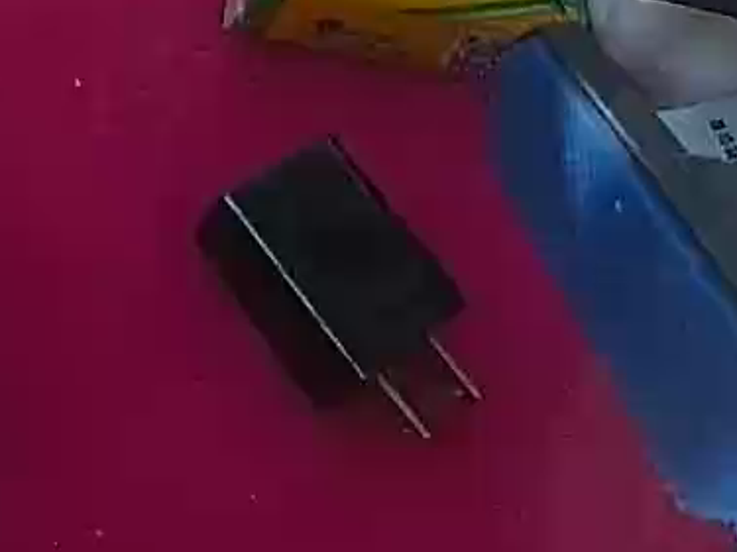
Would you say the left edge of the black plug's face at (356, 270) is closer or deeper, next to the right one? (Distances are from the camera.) Closer.
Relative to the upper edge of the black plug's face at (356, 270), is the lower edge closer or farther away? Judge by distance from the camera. Closer.
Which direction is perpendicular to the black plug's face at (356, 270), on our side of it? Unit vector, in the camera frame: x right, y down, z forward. x=0.37, y=-0.36, z=-0.86
